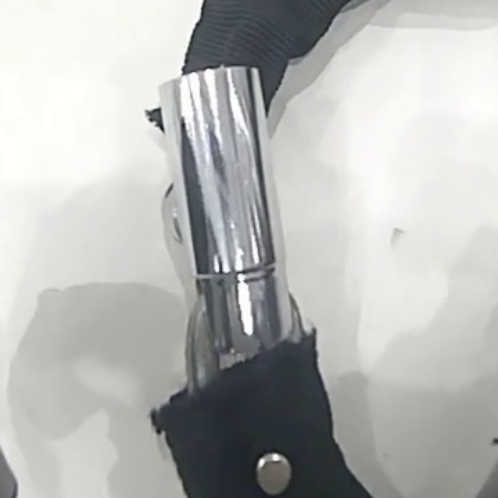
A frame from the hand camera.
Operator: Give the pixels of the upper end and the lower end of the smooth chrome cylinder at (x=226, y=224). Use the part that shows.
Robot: (x=207, y=69) and (x=245, y=382)
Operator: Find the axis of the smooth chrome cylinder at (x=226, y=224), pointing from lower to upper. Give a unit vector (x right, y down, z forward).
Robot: x=-0.12, y=-0.99, z=0.02
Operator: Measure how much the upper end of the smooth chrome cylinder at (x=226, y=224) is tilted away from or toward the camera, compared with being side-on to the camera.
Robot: 4° away from the camera
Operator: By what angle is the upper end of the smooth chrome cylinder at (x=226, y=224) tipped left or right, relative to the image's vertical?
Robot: 7° left
